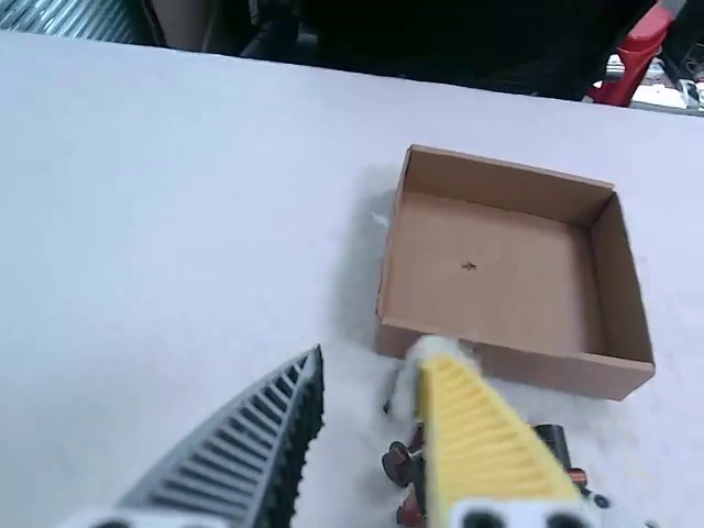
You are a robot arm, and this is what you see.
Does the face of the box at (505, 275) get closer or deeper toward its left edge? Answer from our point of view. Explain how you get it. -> Normal (right, down, forward): x=0.09, y=-0.60, z=-0.79
Result: Closer.
